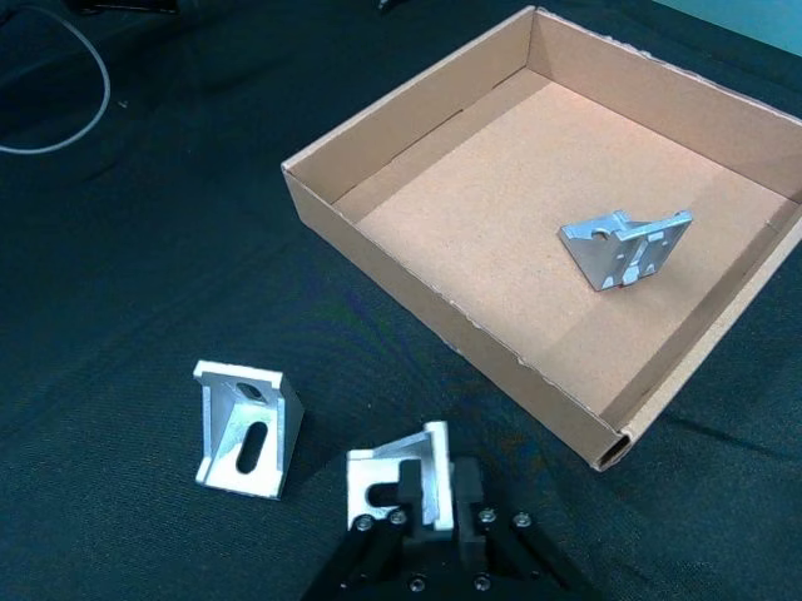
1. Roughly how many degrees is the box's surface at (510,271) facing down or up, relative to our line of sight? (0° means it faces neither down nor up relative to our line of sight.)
36 degrees up
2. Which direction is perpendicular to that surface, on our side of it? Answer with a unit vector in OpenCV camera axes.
(-0.04, -0.54, -0.84)
